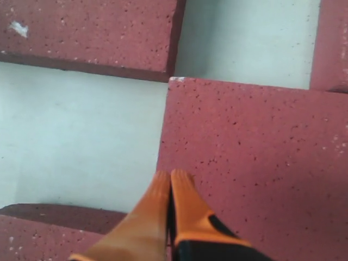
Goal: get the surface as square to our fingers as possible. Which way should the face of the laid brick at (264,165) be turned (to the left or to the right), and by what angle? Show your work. Normal (right, down, forward): [-0.13, 0.00, -0.99]
Fingers: [-0.01, -0.39, 0.92]
Result: Turn it right by 9 deg.
